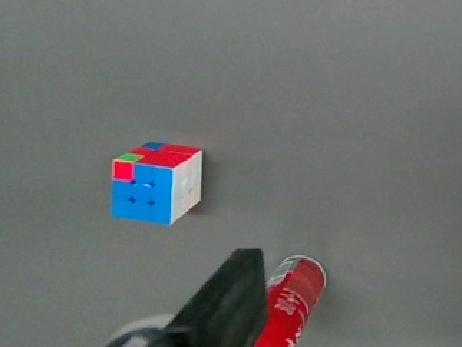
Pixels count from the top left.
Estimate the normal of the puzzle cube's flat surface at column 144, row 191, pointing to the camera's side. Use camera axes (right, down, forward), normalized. [-0.39, 0.31, -0.87]
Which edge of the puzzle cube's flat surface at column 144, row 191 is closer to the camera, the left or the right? the right edge
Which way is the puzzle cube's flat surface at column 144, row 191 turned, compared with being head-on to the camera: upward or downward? downward
